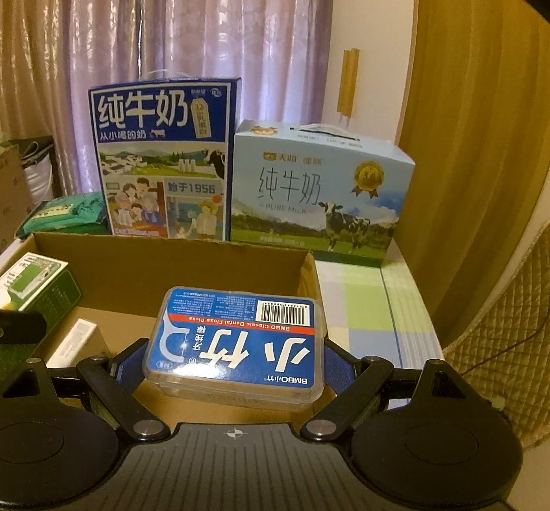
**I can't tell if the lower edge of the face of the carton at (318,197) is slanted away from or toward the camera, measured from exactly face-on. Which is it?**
away

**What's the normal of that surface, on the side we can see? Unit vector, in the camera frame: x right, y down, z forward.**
[-0.04, 0.58, -0.81]

